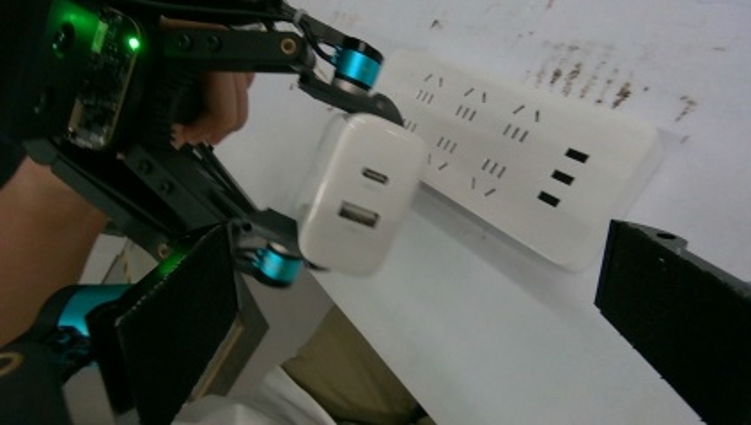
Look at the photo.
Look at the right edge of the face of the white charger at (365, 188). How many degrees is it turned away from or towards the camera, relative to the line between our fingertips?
7° away from the camera
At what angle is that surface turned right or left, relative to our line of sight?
6° right
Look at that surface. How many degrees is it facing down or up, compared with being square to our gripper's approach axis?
4° up
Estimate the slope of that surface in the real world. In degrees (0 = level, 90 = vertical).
56°
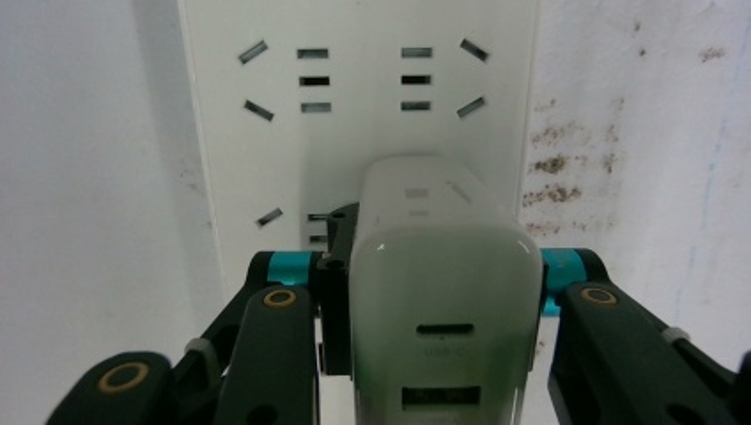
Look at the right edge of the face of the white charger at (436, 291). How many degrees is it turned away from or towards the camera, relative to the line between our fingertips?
1° away from the camera
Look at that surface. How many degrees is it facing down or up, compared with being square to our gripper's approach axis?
0°
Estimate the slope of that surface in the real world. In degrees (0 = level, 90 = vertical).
1°
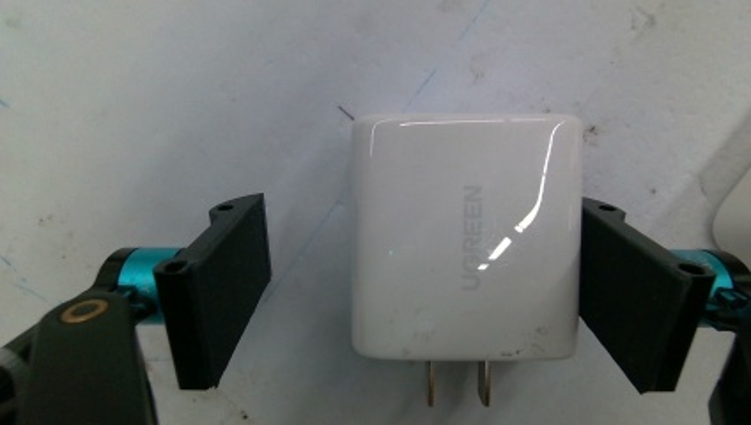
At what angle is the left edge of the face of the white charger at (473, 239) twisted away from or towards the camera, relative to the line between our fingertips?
2° away from the camera
